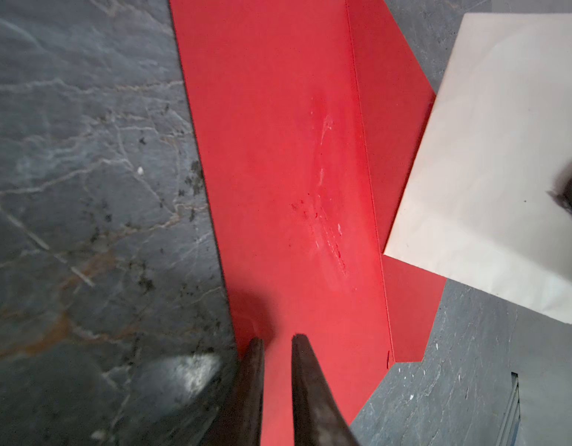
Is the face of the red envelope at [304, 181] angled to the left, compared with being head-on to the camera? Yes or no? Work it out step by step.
Normal (right, down, forward): (0.66, 0.00, -0.75)
Result: no
